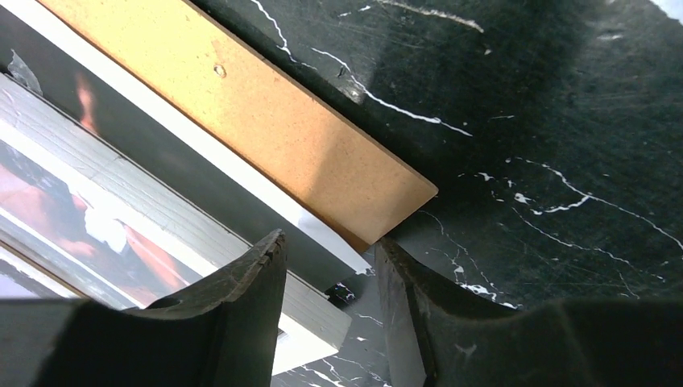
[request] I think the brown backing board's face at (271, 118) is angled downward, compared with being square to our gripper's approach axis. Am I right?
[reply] nope
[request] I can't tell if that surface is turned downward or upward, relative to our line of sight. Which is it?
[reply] down
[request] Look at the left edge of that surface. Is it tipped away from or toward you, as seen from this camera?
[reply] away
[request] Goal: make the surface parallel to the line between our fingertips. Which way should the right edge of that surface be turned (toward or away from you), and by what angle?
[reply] turn it away from me by 20 degrees
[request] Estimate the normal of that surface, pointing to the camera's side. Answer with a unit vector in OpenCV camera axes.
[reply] x=-0.33, y=0.61, z=-0.72
